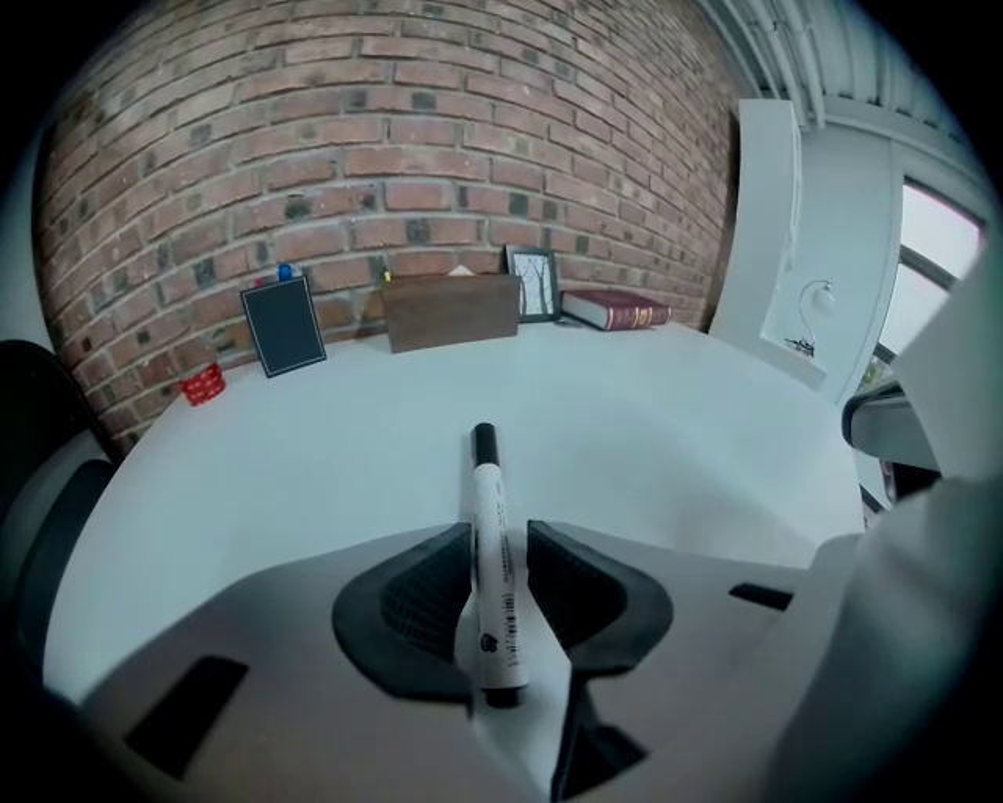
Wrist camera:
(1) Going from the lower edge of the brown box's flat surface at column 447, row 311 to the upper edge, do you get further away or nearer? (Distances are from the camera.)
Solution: nearer
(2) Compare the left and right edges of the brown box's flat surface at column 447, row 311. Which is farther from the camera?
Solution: right
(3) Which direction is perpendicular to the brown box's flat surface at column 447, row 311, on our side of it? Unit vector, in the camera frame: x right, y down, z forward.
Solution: x=0.47, y=0.50, z=-0.73
